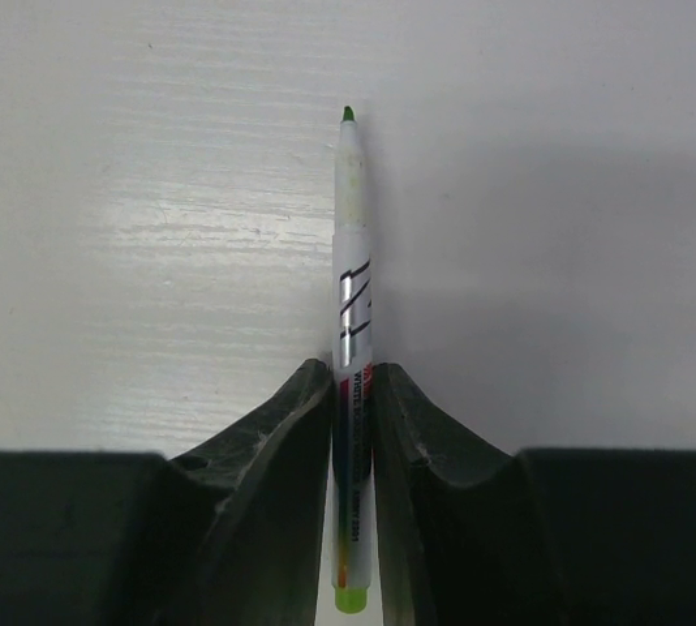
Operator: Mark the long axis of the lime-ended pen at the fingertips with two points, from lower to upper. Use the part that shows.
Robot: (353,612) and (350,107)
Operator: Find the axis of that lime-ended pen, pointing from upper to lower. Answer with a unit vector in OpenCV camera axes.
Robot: [0.01, 1.00, -0.05]
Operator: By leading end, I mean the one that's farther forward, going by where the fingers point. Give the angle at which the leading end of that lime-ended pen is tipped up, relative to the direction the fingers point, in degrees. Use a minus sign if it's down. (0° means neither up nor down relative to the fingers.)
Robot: 37
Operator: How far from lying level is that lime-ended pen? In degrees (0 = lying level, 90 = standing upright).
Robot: 11°.
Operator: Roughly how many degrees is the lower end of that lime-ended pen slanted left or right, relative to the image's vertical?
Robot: 0°.
